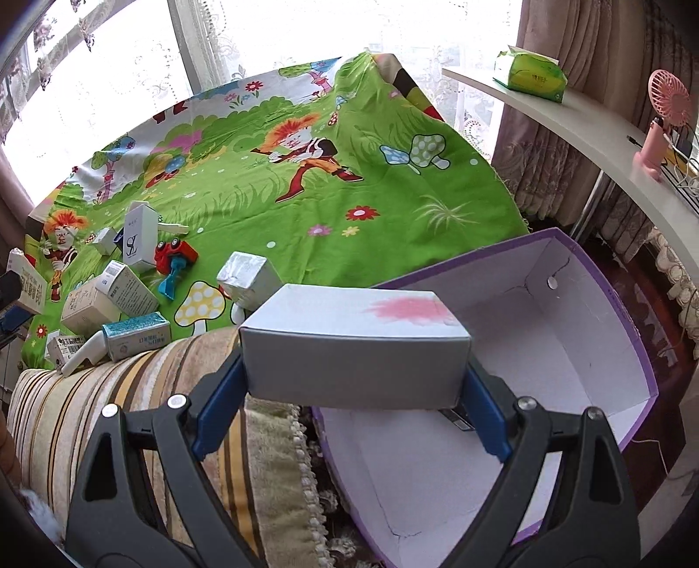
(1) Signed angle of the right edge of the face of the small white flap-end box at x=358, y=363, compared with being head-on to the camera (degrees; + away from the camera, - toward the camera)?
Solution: -2
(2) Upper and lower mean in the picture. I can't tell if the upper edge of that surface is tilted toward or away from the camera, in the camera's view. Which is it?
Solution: toward
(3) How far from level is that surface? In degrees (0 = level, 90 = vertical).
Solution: 47°
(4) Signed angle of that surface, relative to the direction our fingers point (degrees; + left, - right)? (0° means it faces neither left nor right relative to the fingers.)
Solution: 2
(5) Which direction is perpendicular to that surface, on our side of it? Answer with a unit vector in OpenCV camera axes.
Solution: (-0.05, 0.21, -0.98)
